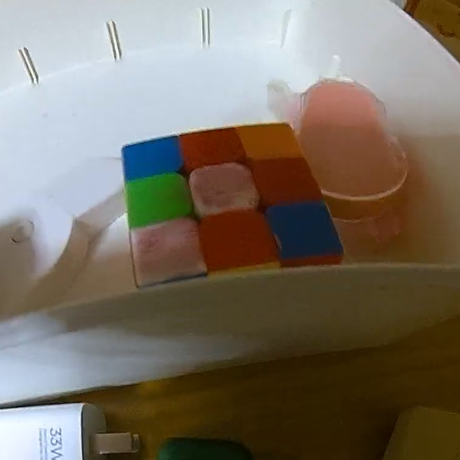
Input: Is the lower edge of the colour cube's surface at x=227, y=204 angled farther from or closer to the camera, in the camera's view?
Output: Closer.
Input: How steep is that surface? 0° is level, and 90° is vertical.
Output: 1 degree.
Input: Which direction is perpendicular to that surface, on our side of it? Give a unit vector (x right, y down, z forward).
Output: [0.05, -0.56, -0.83]
